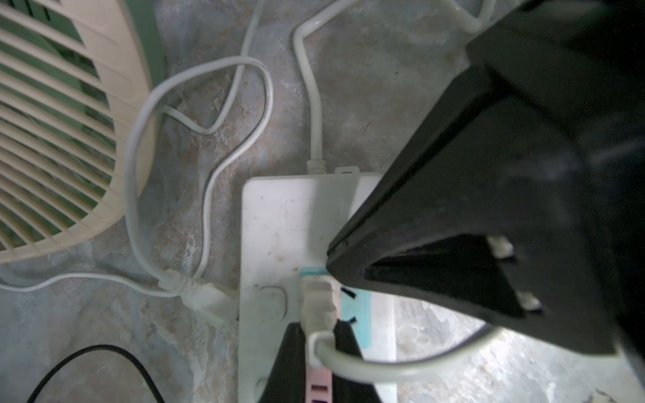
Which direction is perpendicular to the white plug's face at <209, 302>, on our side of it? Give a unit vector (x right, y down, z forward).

[-0.12, -0.01, -0.99]

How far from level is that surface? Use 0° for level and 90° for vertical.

2°

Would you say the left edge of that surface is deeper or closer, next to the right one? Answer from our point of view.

deeper

